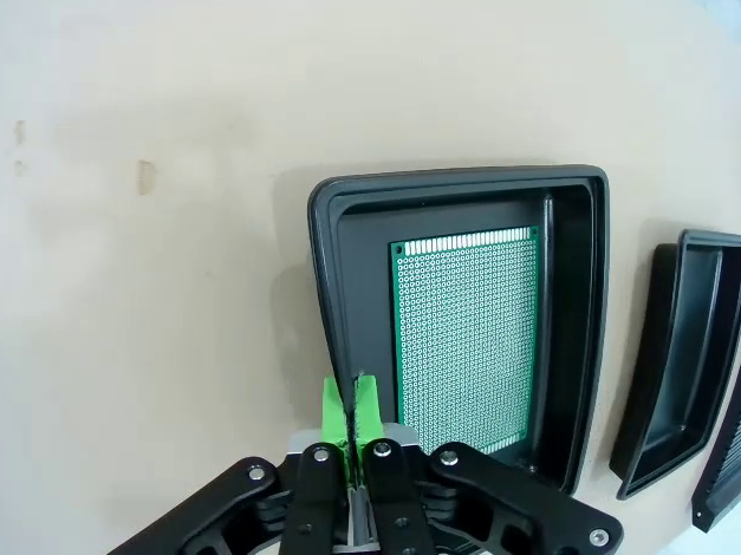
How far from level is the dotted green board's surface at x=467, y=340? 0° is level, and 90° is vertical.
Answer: 1°
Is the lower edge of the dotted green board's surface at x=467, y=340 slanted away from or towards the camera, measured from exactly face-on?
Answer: away from the camera
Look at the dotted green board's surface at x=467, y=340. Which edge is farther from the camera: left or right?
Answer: the right edge
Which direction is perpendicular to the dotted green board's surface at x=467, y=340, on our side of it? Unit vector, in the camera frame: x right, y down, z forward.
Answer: x=0.34, y=0.19, z=-0.92
